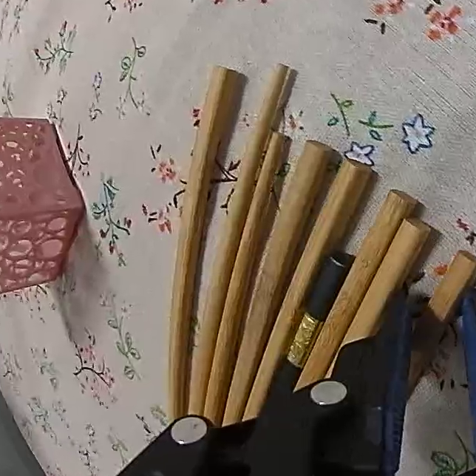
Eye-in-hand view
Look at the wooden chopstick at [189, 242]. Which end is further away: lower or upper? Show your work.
Ends: upper [226, 67]; lower [177, 419]
Axis, lower to upper (right, down, forward): (0.18, -0.92, -0.35)
Result: the lower end
